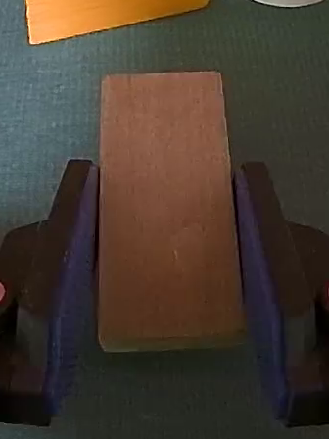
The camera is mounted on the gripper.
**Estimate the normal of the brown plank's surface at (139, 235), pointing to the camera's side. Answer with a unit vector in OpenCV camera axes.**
x=0.03, y=-0.32, z=-0.95

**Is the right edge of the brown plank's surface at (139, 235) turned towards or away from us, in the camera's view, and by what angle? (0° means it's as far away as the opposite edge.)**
0°

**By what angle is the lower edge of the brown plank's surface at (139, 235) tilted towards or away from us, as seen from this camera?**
17° towards us

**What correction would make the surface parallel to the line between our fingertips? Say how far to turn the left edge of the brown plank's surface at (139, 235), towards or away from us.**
turn it 1° away from us

